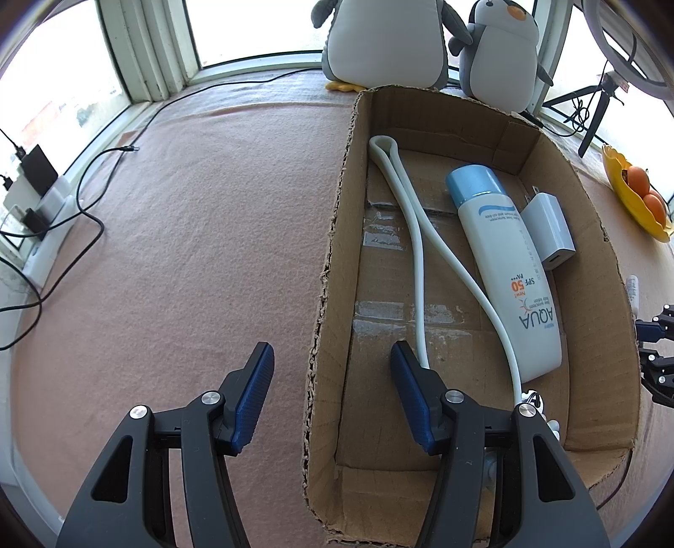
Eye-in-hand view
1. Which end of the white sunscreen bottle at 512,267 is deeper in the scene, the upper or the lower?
The upper end
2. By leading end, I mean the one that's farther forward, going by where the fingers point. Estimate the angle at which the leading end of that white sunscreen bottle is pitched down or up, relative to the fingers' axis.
51° up
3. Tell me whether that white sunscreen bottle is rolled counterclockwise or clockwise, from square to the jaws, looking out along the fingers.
Counterclockwise
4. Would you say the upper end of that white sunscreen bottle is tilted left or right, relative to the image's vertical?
Left
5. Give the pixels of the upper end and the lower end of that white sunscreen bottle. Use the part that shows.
461,166 and 542,376
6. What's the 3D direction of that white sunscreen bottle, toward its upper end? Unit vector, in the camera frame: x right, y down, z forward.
x=-0.15, y=-0.90, z=0.41
